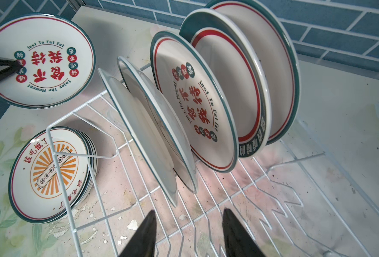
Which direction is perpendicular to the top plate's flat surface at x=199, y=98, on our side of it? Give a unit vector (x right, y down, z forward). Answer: x=-0.81, y=0.47, z=-0.35
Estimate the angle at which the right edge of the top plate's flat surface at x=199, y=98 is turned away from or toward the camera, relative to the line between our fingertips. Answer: 55 degrees toward
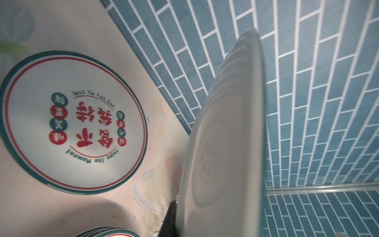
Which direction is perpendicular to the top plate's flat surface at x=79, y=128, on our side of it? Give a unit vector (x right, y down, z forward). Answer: x=0.90, y=-0.25, z=-0.36
